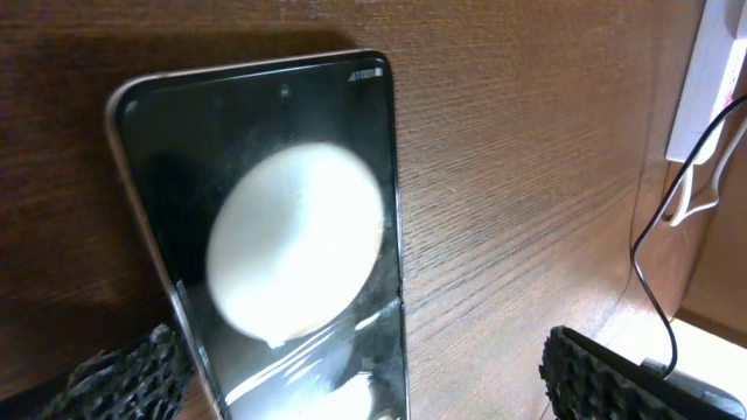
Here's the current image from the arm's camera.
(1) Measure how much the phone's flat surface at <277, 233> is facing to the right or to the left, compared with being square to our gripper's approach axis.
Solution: 40 deg to the right
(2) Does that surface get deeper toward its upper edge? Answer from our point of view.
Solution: no
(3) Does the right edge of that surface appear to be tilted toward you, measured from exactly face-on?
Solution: no
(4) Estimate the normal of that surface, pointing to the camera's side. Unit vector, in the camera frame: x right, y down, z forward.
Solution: (0.64, 0.27, -0.72)
